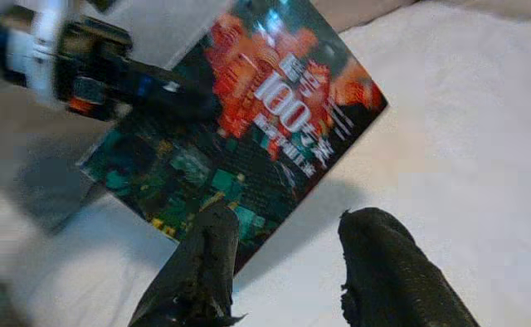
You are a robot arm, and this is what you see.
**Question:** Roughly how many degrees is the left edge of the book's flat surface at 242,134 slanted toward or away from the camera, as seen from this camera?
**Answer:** Toward by 9°.

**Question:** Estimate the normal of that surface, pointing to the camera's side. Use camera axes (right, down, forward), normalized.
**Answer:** (0.22, 0.09, -0.97)

